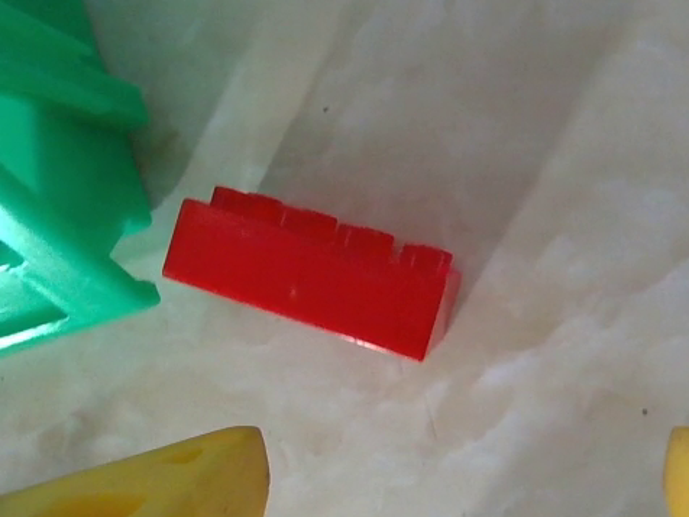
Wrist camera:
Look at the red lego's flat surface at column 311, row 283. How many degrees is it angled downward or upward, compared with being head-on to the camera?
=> Down by 2°
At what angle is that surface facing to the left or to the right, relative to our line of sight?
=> Left by 19°
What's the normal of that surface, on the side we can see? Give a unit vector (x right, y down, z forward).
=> [-0.28, 0.00, -0.96]
